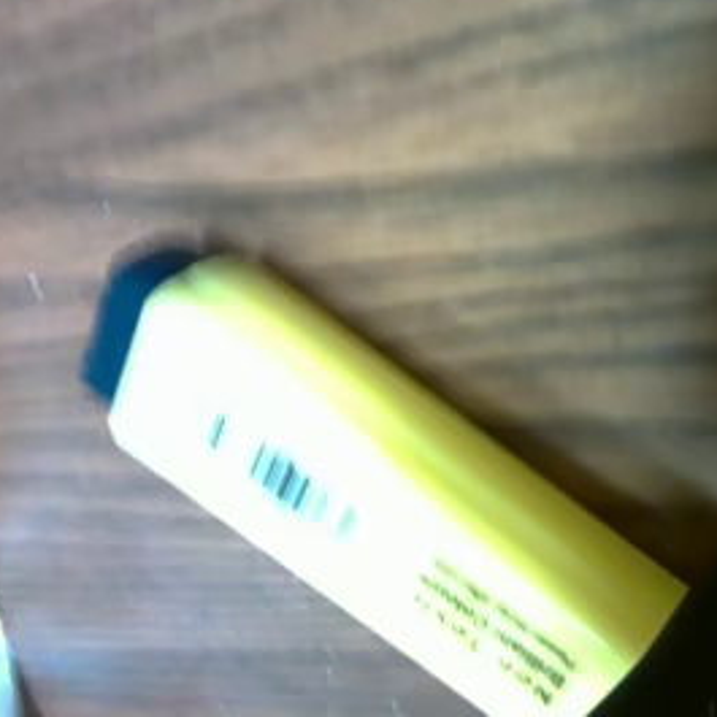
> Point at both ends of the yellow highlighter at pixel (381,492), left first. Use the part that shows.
(102,280) and (629,679)
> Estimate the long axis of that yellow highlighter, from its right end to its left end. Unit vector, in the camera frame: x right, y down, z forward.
x=-0.71, y=-0.60, z=0.37
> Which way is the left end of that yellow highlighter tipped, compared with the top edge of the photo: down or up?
up
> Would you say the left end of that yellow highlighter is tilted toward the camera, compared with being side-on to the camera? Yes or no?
no
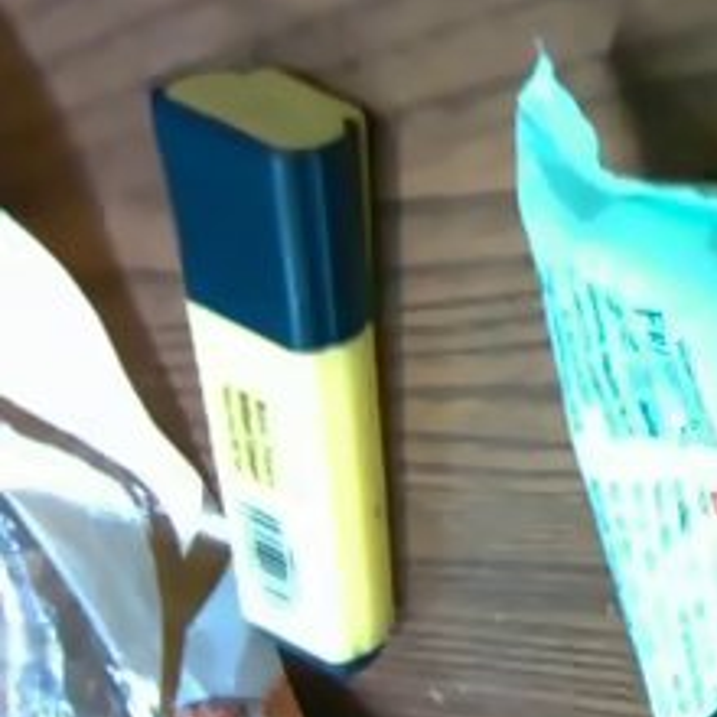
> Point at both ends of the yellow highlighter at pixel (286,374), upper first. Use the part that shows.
(250,69) and (323,674)
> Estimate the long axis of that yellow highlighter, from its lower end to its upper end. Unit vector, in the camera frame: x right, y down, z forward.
x=-0.05, y=-0.76, z=-0.65
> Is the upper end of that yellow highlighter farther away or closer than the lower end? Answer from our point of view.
closer
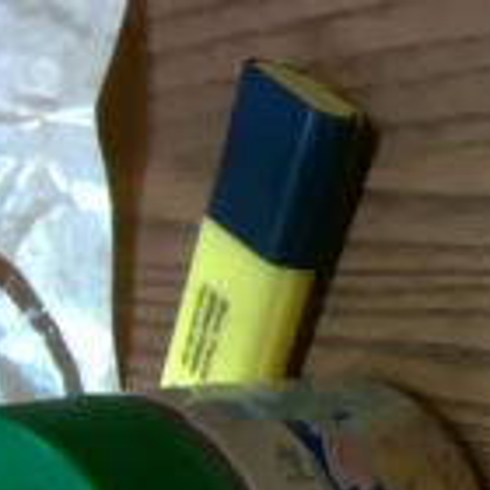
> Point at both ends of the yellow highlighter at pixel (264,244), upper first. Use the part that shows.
(319,83) and (211,401)
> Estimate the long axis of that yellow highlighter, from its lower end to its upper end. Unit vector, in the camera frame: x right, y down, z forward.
x=0.32, y=-0.87, z=-0.36
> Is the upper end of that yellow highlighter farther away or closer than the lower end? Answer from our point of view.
closer
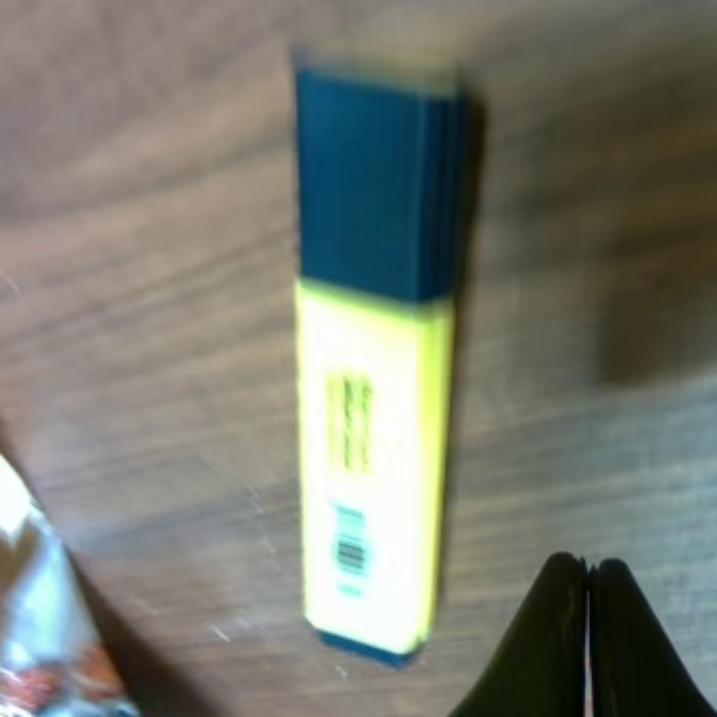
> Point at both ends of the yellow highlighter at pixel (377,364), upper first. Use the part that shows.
(385,69) and (372,666)
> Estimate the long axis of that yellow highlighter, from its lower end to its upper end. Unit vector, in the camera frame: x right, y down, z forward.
x=0.00, y=-0.88, z=-0.48
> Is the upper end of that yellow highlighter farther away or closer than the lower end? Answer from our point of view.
closer
